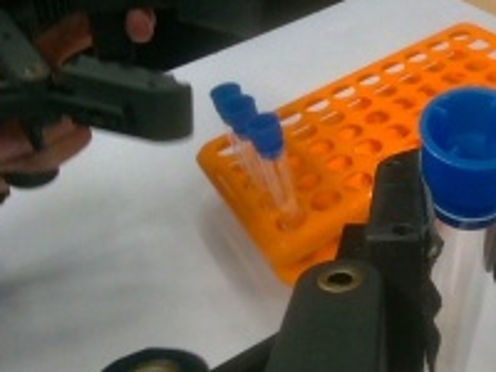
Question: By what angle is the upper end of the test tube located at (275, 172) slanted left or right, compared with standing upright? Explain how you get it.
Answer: Ends: upper (259, 114); lower (292, 229)
Axis, lower to upper (right, down, forward): [-0.23, -0.68, -0.70]
Up: [-0.30, -0.72, -0.62]
Result: 3 degrees right

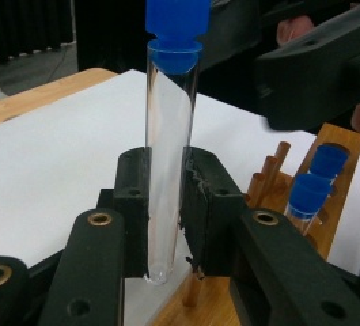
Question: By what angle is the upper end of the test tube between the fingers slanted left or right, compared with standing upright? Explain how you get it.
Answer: Ends: upper (175, 40); lower (157, 284)
Axis, lower to upper (right, down, forward): [0.09, -0.84, -0.53]
Up: [0.15, -0.78, -0.60]
Result: 4 degrees left

